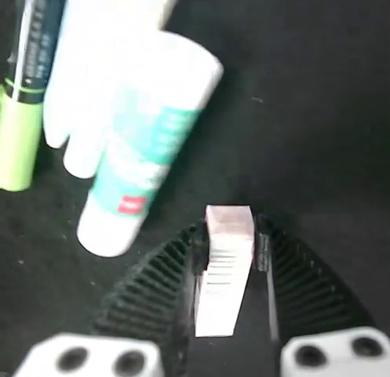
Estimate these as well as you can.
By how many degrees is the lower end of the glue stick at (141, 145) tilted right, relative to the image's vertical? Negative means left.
-23
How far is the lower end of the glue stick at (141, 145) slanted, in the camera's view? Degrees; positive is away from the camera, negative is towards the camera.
37
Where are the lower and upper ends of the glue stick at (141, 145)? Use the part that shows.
(95, 254) and (186, 37)
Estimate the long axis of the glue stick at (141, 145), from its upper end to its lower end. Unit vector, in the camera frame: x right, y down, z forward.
x=-0.39, y=0.71, z=0.58
